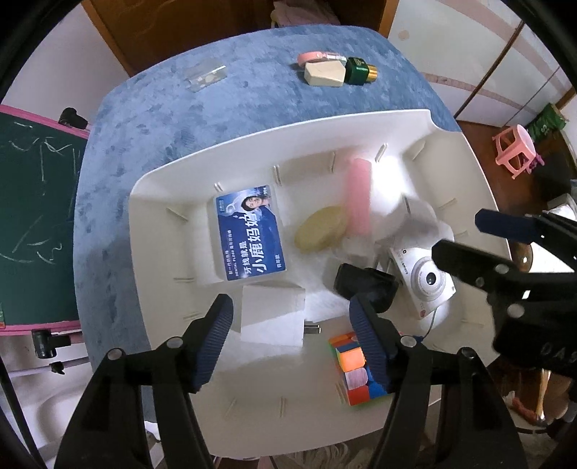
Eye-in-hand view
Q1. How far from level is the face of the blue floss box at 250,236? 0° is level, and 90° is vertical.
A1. 1°

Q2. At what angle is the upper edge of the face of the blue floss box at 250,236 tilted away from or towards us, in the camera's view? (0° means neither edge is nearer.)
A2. away by 11°

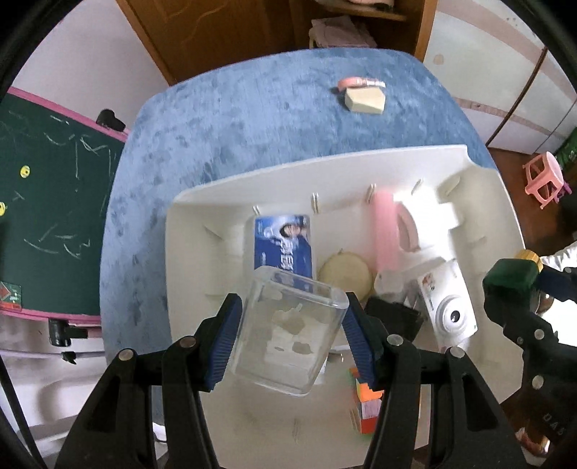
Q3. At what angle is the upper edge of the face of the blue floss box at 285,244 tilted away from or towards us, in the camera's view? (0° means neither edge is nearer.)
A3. away by 14°

